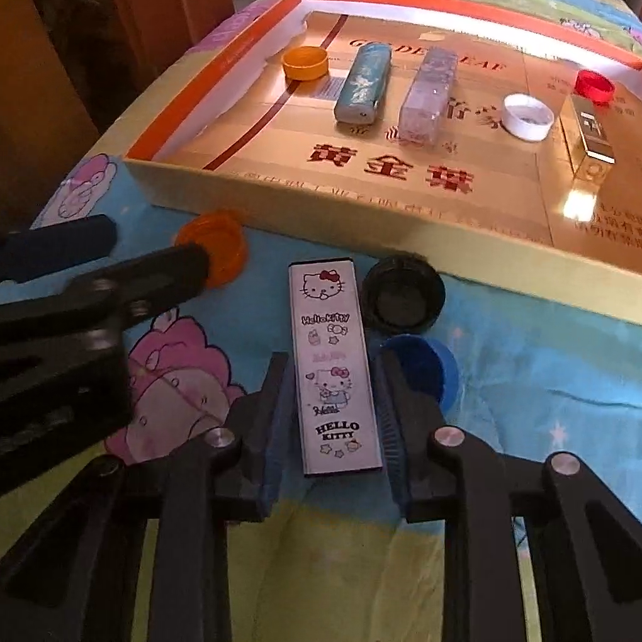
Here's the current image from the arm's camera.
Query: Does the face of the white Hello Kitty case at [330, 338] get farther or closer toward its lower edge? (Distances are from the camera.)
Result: closer
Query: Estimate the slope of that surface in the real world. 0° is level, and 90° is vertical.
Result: 3 degrees
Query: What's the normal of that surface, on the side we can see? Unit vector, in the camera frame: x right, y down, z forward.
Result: [-0.04, -0.42, -0.91]
